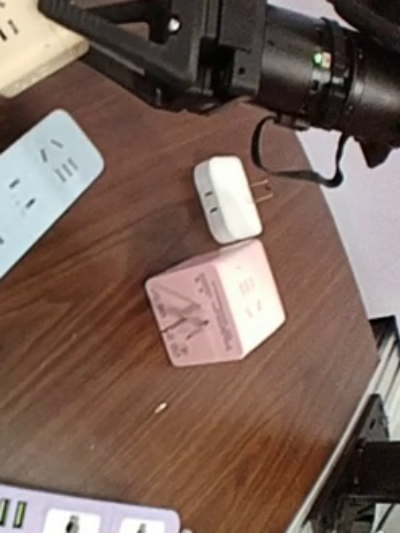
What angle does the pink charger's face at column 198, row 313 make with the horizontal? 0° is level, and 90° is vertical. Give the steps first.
Normal (right, down, forward): [-0.54, 0.27, -0.80]
Up: [0.77, -0.22, -0.60]
Result: 90 degrees
